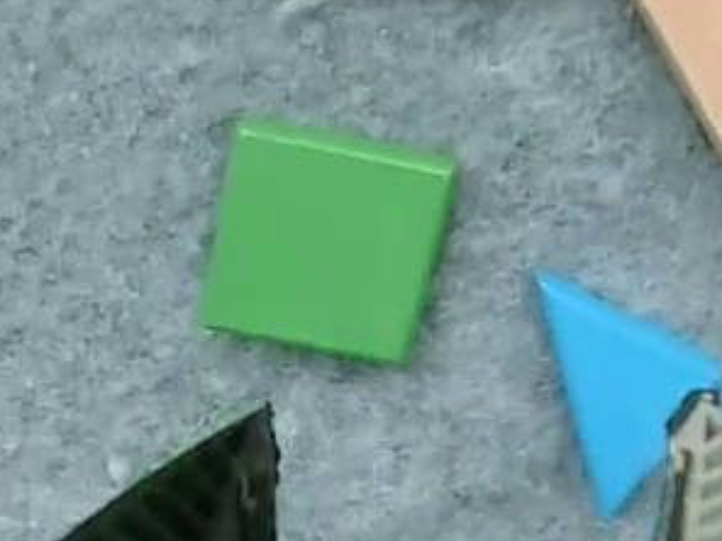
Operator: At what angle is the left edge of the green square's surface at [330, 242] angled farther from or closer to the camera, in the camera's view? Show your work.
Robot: Normal (right, down, forward): [-0.03, 0.32, -0.95]
Result: Farther by 4 degrees
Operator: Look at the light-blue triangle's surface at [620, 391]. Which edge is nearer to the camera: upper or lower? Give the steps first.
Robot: Normal (right, down, forward): [-0.04, 0.32, -0.95]
Result: Upper
